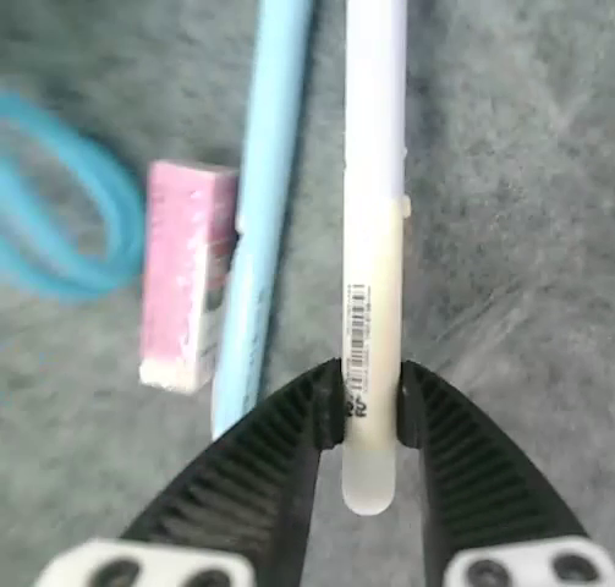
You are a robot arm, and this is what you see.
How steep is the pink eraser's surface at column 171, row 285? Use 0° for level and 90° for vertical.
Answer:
4°.
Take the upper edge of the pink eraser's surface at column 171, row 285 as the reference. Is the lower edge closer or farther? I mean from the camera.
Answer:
Farther.
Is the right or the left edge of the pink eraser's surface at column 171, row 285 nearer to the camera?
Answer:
Right.
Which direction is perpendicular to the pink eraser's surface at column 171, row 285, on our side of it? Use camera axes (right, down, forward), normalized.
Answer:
(-0.14, 0.27, -0.95)
